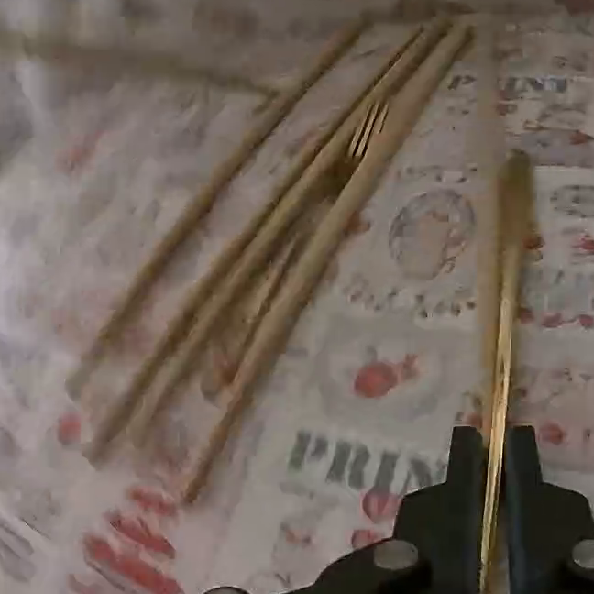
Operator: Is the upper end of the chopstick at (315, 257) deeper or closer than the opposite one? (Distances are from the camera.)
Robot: Deeper.
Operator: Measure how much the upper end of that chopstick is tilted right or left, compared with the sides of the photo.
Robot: Right by 30 degrees.
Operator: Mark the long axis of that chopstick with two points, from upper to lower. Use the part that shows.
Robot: (467, 24) and (189, 504)
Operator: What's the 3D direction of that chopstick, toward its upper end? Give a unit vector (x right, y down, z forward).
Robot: x=0.45, y=-0.79, z=0.41
